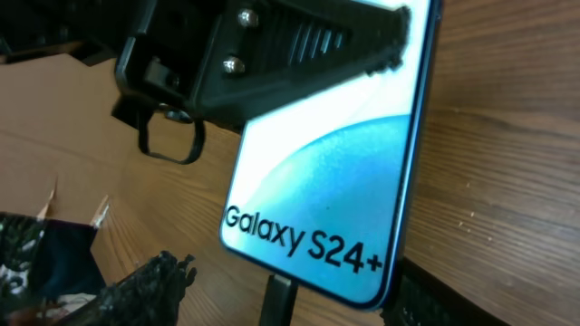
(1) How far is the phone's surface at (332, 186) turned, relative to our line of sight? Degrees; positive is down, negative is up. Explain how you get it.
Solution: Normal (right, down, forward): (-0.60, -0.24, -0.76)
Result: -12
